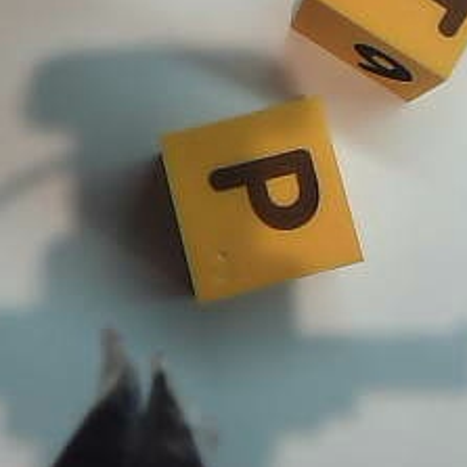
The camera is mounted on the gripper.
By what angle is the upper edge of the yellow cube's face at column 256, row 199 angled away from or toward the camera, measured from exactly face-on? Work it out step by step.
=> Normal (right, down, forward): (0.05, 0.00, -1.00)
Result: Away from the camera by 2°
